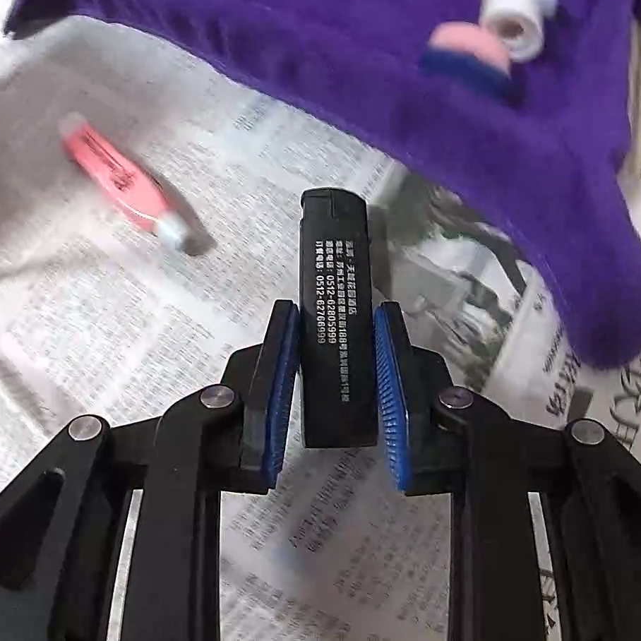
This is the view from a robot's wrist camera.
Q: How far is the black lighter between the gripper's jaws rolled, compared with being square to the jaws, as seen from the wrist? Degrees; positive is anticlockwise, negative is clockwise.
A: 4
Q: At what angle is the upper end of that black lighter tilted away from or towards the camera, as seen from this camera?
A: Away from the camera by 14 degrees.
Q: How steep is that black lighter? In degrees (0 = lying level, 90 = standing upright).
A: 2 degrees.
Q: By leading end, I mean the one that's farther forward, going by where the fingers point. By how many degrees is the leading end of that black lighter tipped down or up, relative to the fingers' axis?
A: Up by 47 degrees.
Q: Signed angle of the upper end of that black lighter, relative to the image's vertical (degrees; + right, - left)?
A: -3
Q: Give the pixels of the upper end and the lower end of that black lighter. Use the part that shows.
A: <330, 187> and <342, 448>
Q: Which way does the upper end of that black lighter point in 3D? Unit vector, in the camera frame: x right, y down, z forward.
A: (-0.03, -0.98, 0.22)
